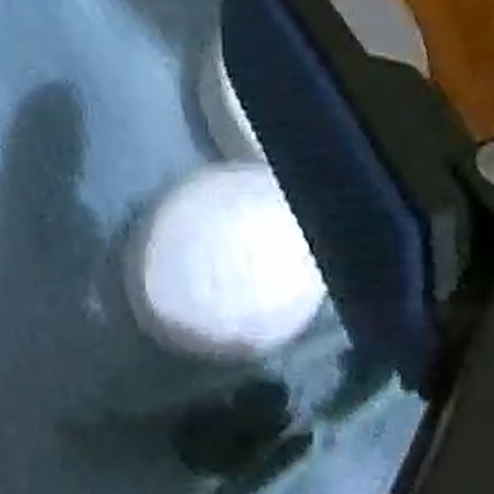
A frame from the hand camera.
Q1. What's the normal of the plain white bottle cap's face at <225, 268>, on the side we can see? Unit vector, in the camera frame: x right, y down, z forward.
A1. x=0.28, y=-0.10, z=-0.96

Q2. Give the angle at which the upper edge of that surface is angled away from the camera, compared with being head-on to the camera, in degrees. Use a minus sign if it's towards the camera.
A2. 5

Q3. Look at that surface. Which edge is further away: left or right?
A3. Right.

